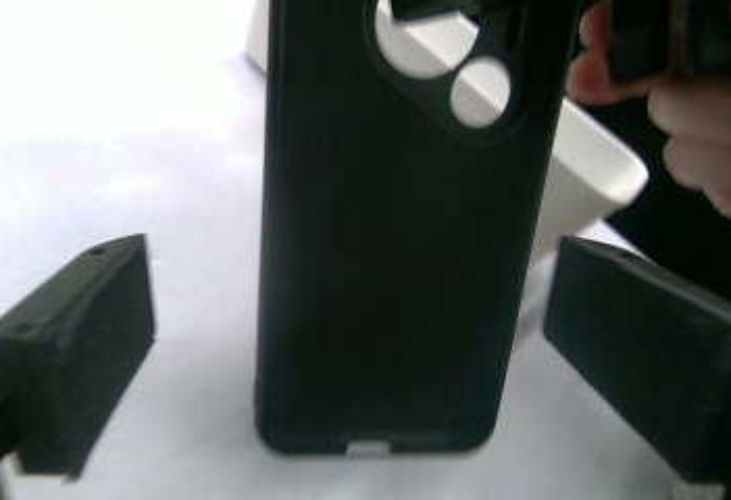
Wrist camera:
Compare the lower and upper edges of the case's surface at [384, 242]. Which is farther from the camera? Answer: lower
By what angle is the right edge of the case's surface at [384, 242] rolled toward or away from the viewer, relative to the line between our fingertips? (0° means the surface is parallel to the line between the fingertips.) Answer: away by 7°
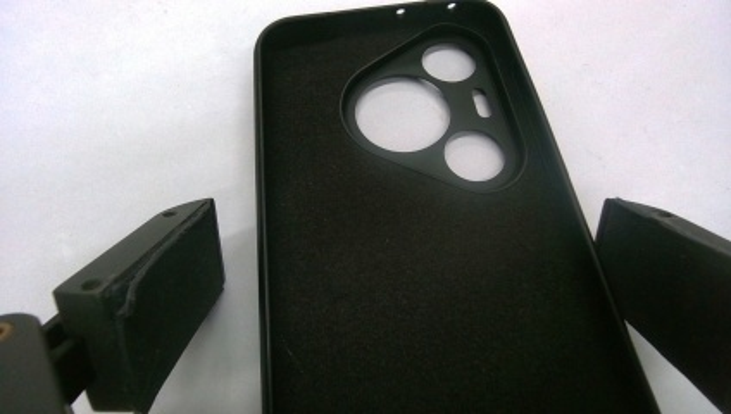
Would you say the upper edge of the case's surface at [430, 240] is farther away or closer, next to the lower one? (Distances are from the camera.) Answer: farther away
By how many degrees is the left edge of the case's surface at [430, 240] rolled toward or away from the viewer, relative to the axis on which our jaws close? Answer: away by 1°
